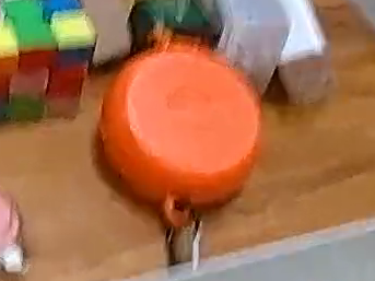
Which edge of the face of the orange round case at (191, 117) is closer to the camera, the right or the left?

the left edge

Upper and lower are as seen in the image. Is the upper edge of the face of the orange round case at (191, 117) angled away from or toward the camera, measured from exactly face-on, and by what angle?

away from the camera by 28 degrees

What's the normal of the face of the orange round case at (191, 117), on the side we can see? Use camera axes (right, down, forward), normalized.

x=0.31, y=-0.41, z=-0.86

